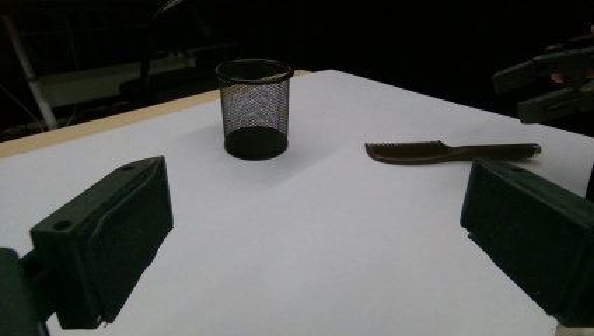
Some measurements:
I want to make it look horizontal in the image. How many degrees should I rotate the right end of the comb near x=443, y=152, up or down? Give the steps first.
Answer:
Ends: right x=541, y=151; left x=364, y=153
Result: Turn it down by 1 deg.
